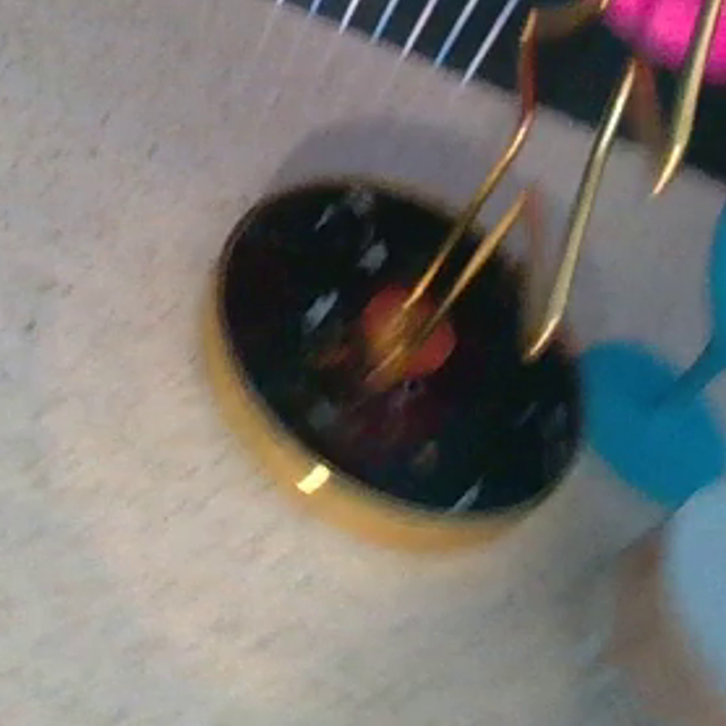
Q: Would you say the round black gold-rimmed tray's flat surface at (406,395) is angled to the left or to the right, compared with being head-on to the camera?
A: to the right
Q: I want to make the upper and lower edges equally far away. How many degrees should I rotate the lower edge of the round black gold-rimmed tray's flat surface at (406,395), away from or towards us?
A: turn it 32 deg away from us
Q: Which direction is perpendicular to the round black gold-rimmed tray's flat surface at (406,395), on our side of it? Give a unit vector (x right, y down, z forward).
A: [0.39, -0.51, -0.77]
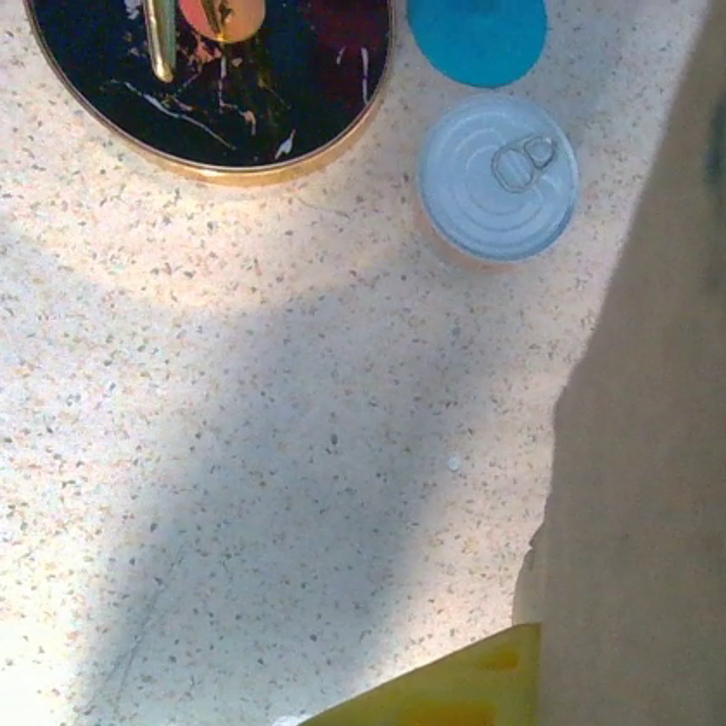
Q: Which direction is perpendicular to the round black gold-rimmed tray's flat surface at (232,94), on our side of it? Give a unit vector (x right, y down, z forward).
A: [0.02, -0.01, -1.00]
